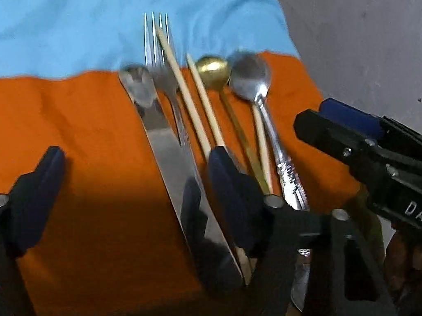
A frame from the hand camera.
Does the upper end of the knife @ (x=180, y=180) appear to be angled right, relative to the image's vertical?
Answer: No
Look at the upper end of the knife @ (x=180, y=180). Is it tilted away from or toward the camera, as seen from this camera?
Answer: Away
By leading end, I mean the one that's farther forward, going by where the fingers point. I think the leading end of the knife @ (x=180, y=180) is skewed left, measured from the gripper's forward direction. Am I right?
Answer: Yes
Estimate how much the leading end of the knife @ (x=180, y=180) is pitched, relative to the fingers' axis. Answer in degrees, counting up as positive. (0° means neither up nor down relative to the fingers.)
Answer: 36
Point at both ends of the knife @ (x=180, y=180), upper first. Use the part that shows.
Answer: (x=131, y=65) and (x=227, y=293)
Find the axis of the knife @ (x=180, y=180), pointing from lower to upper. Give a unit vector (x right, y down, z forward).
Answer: (-0.43, -0.87, 0.25)
